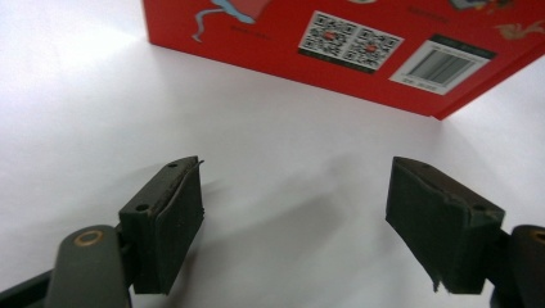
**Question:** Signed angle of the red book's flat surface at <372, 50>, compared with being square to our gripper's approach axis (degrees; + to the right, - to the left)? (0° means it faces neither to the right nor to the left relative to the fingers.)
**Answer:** -7

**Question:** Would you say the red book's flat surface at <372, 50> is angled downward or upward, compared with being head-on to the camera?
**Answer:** Downward

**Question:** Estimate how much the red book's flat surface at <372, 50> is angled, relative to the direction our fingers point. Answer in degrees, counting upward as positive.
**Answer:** -44

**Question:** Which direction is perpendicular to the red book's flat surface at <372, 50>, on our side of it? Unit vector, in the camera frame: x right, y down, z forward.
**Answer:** [-0.08, 0.88, -0.47]

